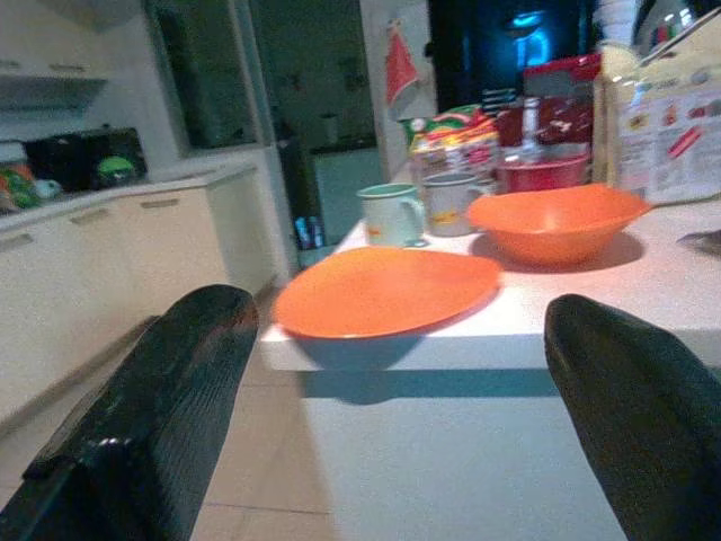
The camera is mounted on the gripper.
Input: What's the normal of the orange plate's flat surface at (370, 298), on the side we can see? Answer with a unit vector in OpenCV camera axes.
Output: [-0.14, -0.93, -0.35]
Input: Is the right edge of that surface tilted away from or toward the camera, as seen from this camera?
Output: Toward
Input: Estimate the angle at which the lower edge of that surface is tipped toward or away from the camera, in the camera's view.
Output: Toward by 66 degrees
